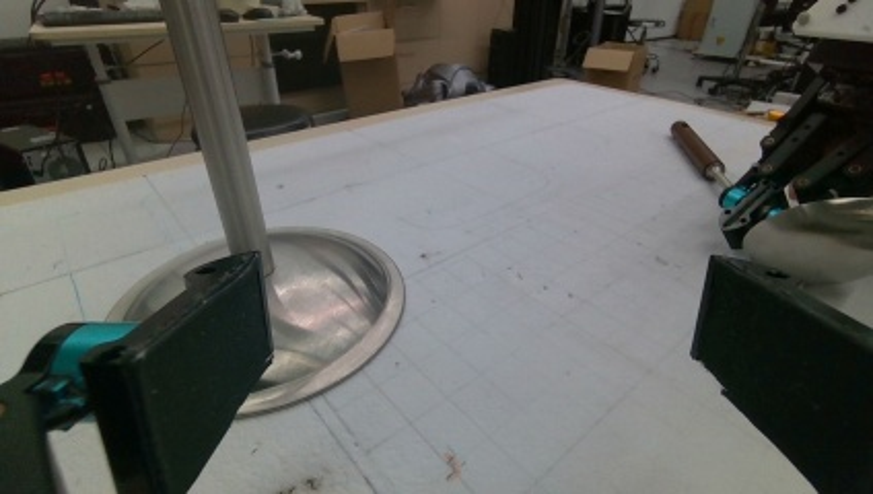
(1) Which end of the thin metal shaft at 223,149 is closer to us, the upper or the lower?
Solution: the upper end
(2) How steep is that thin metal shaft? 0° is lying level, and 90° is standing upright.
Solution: 89 degrees
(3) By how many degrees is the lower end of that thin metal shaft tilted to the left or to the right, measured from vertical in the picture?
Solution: 14 degrees to the right
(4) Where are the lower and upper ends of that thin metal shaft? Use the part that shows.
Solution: 255,276 and 187,0
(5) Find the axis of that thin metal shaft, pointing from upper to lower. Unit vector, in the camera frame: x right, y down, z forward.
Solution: (-0.01, 0.84, 0.54)
